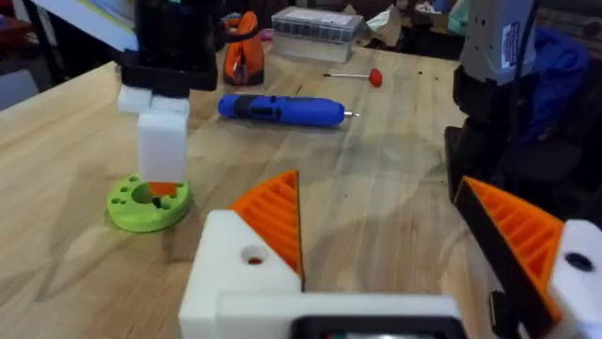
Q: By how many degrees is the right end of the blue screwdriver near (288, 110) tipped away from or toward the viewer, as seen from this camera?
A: 7 degrees toward the viewer
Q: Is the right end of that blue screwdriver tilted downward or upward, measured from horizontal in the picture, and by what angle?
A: 4 degrees downward
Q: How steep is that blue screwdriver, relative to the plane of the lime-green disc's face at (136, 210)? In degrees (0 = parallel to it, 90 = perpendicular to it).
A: 2 degrees
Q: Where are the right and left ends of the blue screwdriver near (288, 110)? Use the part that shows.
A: (357, 115) and (218, 105)
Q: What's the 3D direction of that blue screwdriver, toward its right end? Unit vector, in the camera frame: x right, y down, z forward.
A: (0.99, 0.09, -0.07)
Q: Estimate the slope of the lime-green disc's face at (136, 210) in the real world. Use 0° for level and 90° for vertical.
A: 1 degree
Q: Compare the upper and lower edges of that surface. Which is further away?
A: The upper edge
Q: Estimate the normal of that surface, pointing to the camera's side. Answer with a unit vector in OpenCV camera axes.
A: (0.05, -0.79, -0.61)
